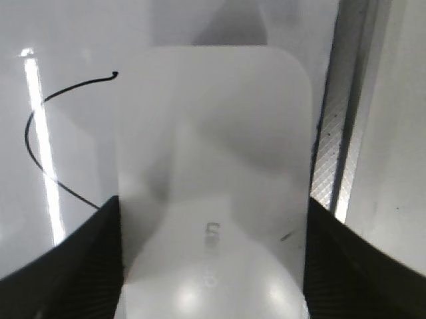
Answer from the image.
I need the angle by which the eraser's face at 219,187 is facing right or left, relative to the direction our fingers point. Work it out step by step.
Normal (right, down, forward): x=-0.05, y=0.21, z=-0.98
Fingers: x=-0.02, y=-0.45, z=0.89
Result: Left by 4 degrees

